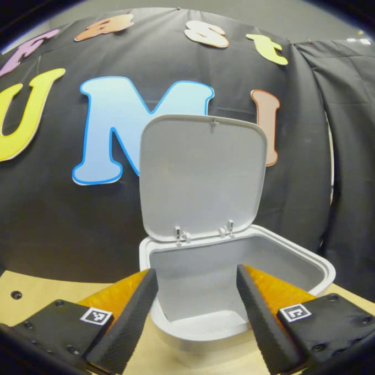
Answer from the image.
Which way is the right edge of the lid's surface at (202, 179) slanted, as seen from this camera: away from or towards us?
away
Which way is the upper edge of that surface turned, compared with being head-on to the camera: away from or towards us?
towards
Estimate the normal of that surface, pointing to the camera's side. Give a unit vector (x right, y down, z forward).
[0.32, 0.27, -0.91]
